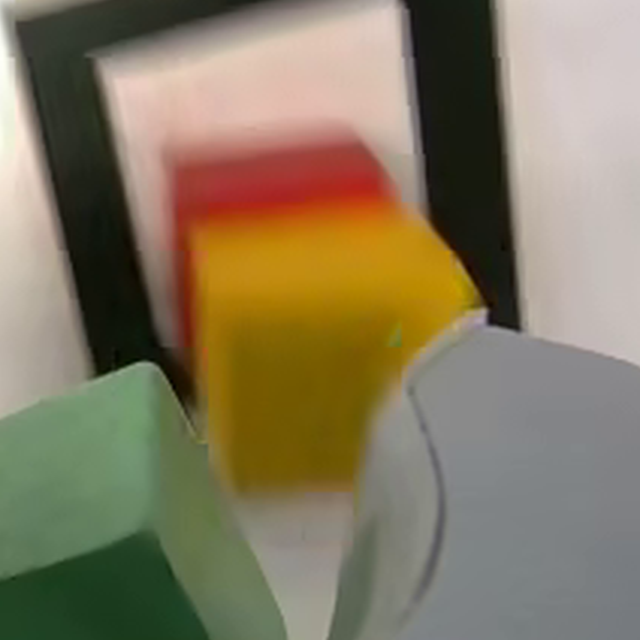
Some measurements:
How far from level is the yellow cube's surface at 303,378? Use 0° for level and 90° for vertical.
1°

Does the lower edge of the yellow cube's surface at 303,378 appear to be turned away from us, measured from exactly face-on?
yes

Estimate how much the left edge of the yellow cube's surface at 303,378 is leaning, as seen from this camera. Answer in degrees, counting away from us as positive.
-11

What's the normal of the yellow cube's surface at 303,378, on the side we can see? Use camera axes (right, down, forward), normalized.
x=0.19, y=0.37, z=-0.91

